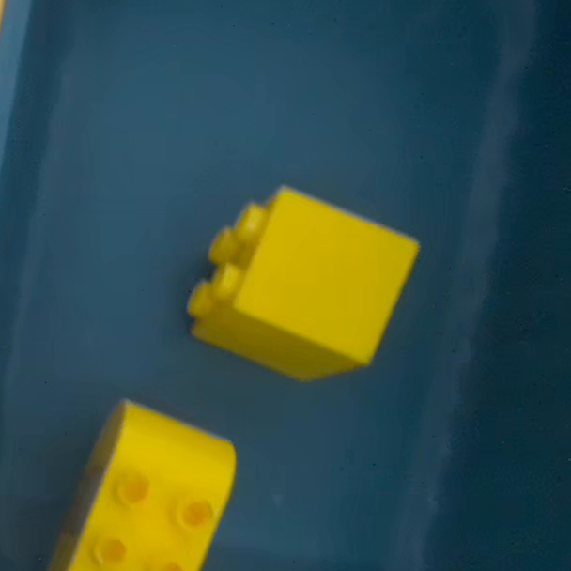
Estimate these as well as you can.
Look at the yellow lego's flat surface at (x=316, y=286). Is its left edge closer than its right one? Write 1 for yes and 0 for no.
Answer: 1
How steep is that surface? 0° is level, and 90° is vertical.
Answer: 1 degree
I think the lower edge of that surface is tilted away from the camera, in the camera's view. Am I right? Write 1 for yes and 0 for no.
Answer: 0
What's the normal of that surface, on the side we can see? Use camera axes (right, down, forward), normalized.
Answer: [0.42, -0.24, -0.88]
